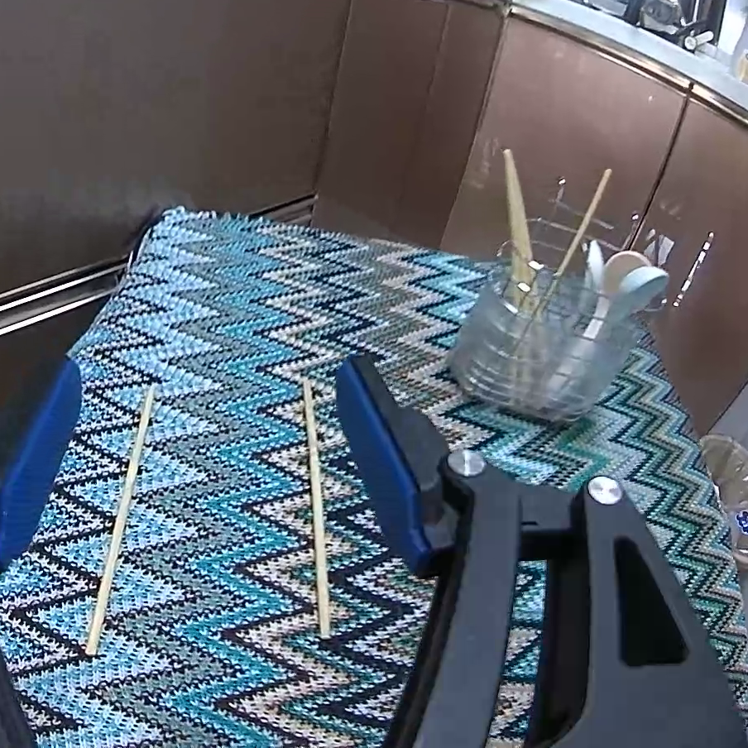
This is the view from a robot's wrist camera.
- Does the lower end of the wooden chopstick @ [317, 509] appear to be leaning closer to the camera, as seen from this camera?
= Yes
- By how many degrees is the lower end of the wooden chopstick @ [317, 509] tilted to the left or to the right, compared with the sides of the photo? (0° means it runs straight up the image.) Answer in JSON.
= {"direction": "right", "degrees": 4}
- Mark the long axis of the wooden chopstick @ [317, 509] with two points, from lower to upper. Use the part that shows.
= [324, 638] and [306, 378]
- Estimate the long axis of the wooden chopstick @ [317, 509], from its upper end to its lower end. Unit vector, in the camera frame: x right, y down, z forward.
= (0.18, 0.75, -0.63)
